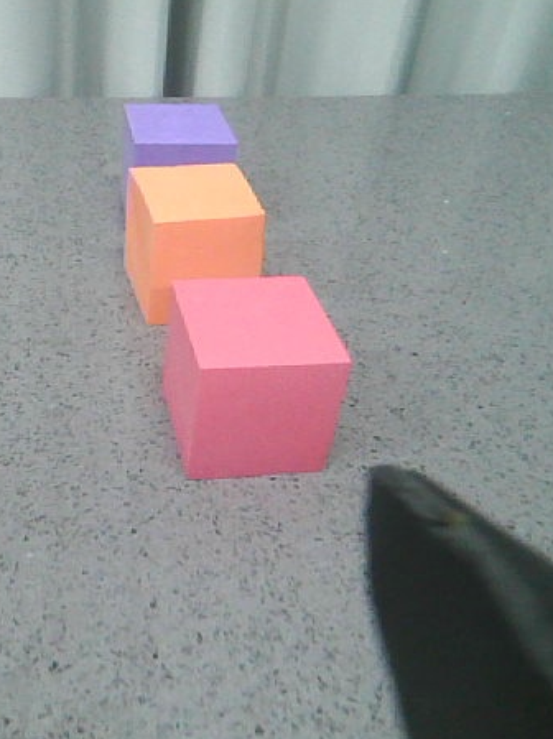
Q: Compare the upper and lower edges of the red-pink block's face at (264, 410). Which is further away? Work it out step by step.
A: Normal (right, down, forward): [0.25, 0.64, -0.73]
Result: The lower edge.
